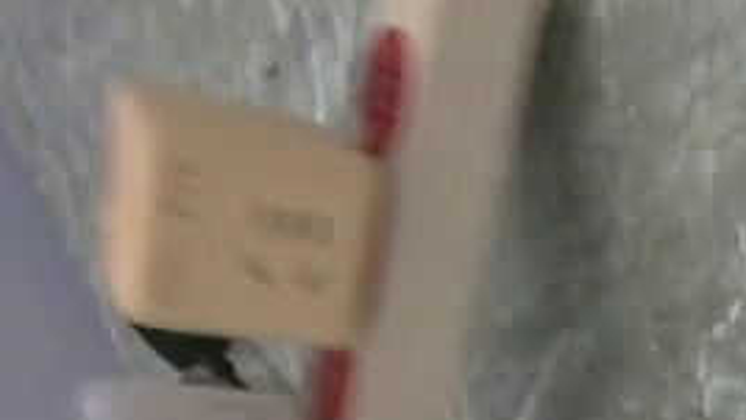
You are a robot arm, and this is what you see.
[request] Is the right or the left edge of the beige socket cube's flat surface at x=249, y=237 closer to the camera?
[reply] Left.
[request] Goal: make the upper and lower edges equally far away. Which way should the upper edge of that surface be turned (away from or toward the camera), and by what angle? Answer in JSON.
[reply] {"turn": "away", "degrees": 11}
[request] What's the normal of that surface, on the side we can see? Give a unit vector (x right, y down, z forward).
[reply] x=0.26, y=0.17, z=-0.95
